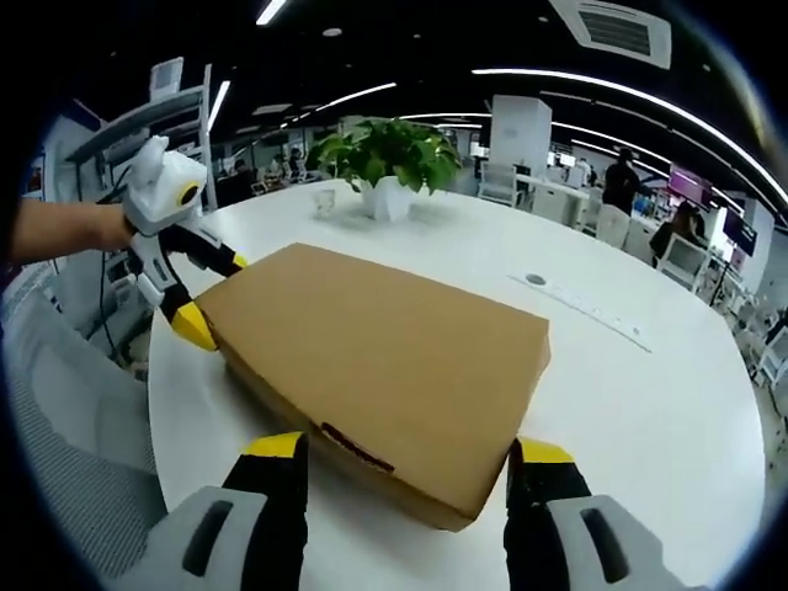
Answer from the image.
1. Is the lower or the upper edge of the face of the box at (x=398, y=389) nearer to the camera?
lower
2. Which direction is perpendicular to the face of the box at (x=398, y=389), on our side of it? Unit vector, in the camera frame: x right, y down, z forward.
[-0.02, -0.84, -0.54]
